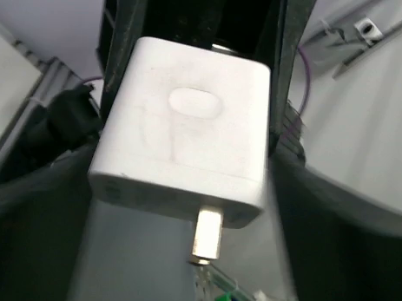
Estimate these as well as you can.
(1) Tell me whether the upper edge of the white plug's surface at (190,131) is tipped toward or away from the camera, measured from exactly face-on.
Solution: Away.
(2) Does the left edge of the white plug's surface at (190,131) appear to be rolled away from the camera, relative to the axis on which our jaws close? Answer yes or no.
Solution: No.
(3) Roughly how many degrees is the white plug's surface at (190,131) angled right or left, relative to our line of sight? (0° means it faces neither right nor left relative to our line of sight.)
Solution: 10 deg right.
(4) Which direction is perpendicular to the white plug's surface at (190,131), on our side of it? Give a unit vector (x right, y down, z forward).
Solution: [0.18, -0.39, -0.90]
